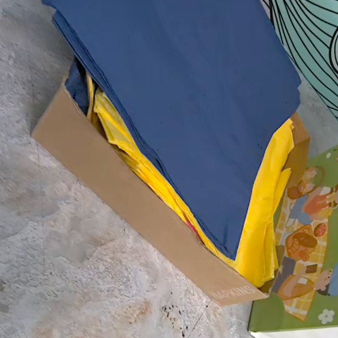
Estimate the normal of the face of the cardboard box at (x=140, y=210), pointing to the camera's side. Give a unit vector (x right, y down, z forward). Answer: x=-0.45, y=0.67, z=-0.59
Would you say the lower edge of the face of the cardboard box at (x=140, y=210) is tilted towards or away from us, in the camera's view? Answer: Away from us.
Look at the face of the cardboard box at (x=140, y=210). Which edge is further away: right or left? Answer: The left edge.
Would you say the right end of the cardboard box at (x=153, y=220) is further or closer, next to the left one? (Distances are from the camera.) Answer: Further.
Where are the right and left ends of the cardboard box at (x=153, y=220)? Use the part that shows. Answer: (x=251, y=313) and (x=39, y=112)
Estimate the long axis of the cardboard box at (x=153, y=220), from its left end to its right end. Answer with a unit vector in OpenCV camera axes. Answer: x=0.70, y=0.67, z=0.24
